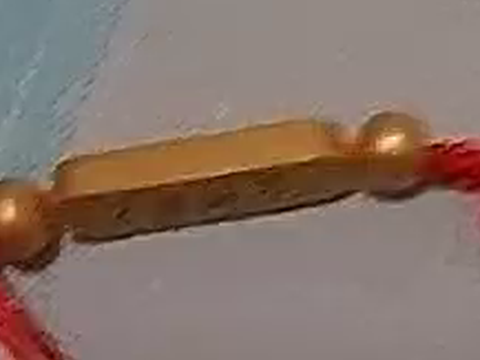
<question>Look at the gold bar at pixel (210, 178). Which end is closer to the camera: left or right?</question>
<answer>right</answer>
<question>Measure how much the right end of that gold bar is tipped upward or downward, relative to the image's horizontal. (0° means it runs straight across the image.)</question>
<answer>11 deg up</answer>
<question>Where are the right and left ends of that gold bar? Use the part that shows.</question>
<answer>(366, 147) and (54, 206)</answer>
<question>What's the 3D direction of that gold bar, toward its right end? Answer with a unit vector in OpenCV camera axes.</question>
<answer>x=0.97, y=-0.19, z=-0.15</answer>
